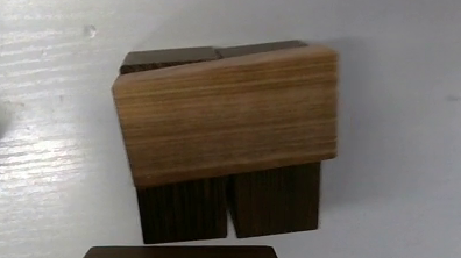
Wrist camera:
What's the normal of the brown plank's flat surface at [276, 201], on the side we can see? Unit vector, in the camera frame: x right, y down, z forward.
[0.14, 0.28, -0.95]
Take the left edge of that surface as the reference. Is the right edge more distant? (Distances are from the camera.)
Yes
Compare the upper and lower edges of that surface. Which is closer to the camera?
Upper
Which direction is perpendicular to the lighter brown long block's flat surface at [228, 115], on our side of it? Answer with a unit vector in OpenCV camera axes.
[0.11, 0.28, -0.95]
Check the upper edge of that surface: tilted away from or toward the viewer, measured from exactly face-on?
Toward
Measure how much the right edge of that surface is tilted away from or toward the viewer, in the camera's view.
7 degrees away
